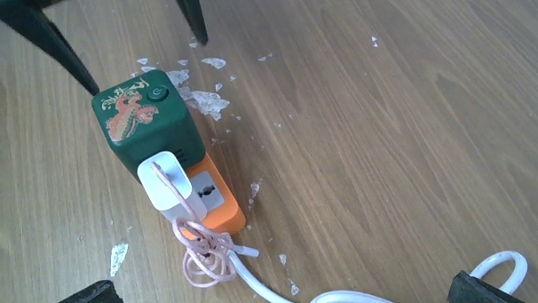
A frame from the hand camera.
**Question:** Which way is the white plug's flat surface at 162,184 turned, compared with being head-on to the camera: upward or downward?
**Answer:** up

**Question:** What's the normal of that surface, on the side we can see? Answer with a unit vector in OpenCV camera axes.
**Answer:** (-0.04, -0.52, -0.85)

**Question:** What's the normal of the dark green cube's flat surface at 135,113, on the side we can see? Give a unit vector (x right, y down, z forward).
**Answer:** (-0.06, -0.55, -0.83)

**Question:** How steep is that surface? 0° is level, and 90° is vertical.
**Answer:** 3°

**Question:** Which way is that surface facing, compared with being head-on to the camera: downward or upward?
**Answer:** up

